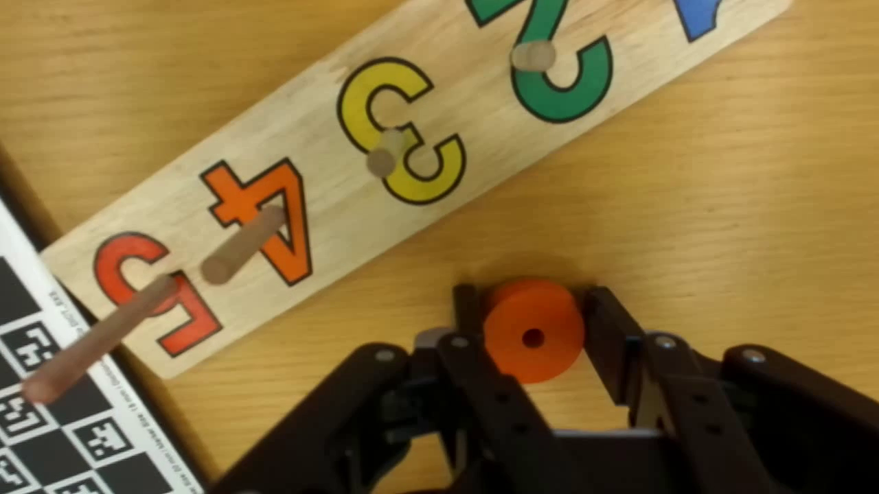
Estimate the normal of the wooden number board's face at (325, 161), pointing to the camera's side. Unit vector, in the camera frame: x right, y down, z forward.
[0.03, 0.36, -0.93]
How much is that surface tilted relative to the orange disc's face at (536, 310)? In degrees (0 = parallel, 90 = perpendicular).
4 degrees
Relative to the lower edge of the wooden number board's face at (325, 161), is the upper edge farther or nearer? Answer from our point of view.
nearer
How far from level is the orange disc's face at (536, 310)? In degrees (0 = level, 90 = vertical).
4 degrees
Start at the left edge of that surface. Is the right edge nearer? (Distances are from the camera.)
nope
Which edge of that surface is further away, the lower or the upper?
lower
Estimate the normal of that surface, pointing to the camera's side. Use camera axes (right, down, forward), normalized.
[0.08, 0.32, -0.94]
